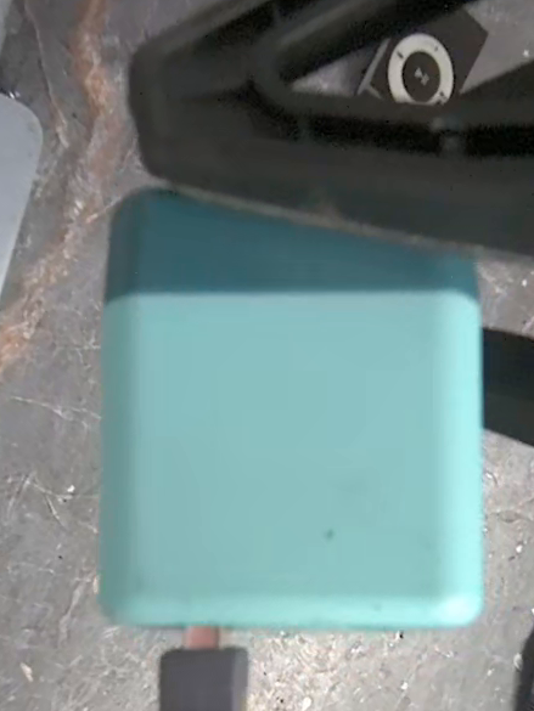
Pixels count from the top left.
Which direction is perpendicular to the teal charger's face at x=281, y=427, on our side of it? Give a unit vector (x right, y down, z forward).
x=0.00, y=-0.26, z=-0.97
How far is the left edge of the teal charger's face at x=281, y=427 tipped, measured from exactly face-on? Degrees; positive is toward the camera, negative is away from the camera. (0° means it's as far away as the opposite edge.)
1
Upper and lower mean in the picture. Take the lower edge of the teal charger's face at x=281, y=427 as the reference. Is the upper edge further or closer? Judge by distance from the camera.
further
